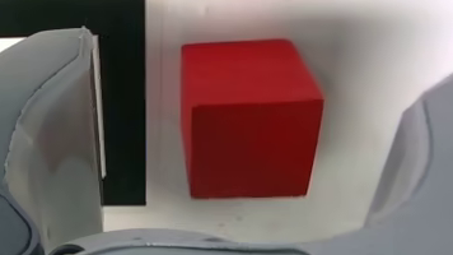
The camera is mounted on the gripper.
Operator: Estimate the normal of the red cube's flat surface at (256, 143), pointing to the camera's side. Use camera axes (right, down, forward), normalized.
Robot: x=0.16, y=0.59, z=-0.79
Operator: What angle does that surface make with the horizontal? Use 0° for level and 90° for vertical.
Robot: 1°
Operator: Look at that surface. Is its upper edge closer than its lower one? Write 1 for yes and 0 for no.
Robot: 1
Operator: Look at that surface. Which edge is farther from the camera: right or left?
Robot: right
